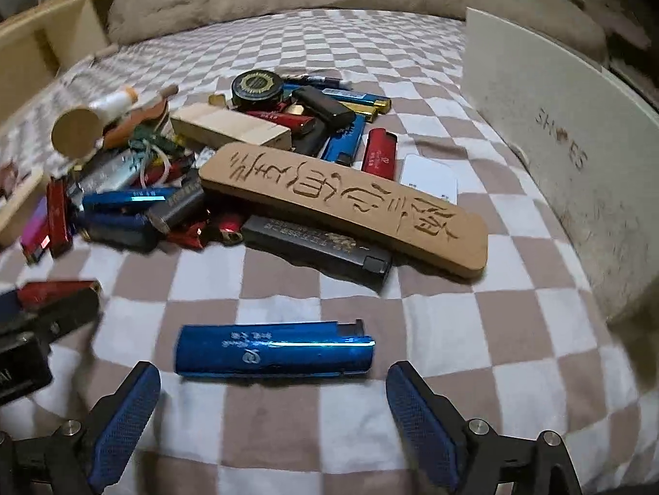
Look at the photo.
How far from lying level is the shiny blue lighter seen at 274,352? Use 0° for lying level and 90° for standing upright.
1 degree
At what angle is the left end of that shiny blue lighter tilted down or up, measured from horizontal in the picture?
0 degrees
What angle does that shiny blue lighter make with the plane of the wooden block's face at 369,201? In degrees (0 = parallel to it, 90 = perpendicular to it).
5 degrees
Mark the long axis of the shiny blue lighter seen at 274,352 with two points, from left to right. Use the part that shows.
174,350 and 374,349
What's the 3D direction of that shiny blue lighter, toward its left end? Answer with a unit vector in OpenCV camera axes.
x=-1.00, y=0.05, z=-0.03
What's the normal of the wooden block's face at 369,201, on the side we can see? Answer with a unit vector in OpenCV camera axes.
x=0.07, y=-0.61, z=-0.79
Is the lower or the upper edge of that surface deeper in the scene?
Upper
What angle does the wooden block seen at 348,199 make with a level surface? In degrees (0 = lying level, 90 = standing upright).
4 degrees
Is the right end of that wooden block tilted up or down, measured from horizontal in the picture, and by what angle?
Down by 18 degrees
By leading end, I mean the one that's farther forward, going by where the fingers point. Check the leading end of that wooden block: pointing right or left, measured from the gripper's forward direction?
Left
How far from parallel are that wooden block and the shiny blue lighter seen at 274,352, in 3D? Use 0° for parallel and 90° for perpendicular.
26 degrees
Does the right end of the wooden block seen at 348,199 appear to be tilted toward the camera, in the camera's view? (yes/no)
Yes
